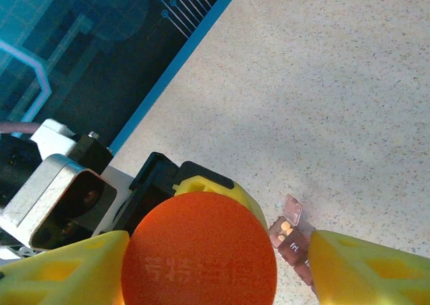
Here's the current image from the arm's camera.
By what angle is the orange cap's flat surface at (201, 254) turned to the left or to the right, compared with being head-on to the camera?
7 degrees to the left

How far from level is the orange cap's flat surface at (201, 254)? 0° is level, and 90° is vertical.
32 degrees

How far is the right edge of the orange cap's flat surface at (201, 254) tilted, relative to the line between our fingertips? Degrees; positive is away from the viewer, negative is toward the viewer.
-3

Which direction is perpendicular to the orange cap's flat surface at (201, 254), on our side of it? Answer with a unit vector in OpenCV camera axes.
[-0.07, -0.38, -0.92]

